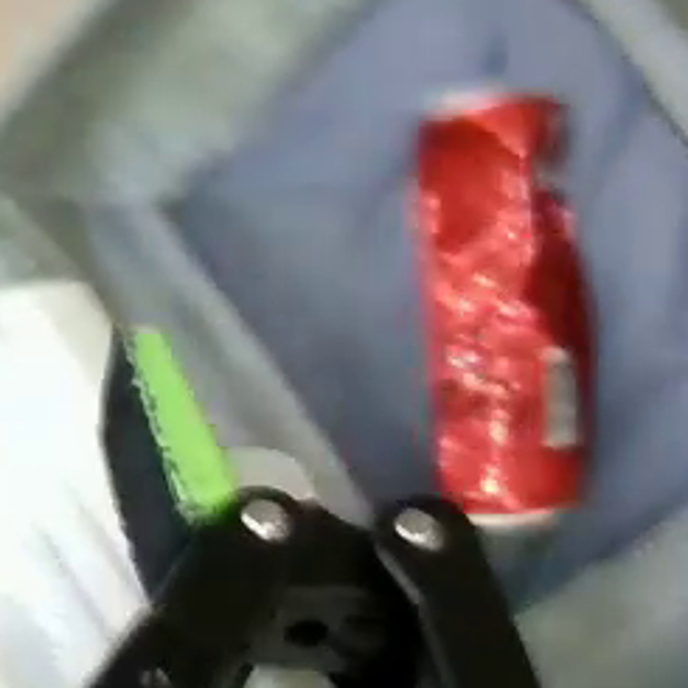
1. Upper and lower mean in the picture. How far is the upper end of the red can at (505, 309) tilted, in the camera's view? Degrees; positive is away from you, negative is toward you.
-7
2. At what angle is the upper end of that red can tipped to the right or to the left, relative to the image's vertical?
Left by 6 degrees
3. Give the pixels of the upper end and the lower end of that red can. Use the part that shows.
(473, 95) and (518, 525)
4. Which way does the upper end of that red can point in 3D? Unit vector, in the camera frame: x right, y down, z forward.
(-0.13, -0.98, -0.13)
